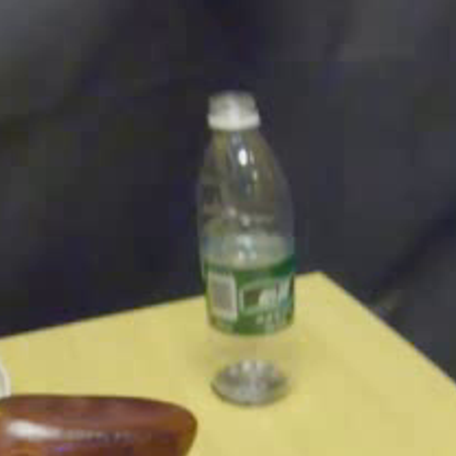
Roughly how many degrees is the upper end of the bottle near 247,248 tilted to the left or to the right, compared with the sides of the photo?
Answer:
To the left by 4°
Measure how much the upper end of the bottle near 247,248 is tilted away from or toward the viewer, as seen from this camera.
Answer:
Toward the viewer by 15°
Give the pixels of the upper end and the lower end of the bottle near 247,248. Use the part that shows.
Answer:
230,92 and 252,404
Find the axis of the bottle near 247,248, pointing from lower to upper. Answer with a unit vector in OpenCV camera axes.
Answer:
(-0.06, -0.98, -0.21)
